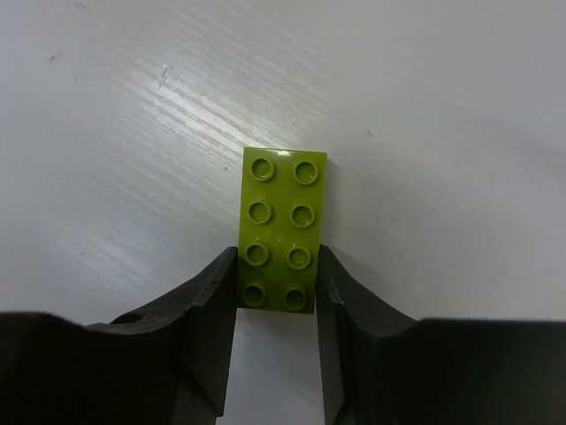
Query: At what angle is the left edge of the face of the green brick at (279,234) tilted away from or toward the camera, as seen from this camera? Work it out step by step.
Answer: Normal (right, down, forward): [-0.06, 0.06, -1.00]
Result: away from the camera by 4 degrees
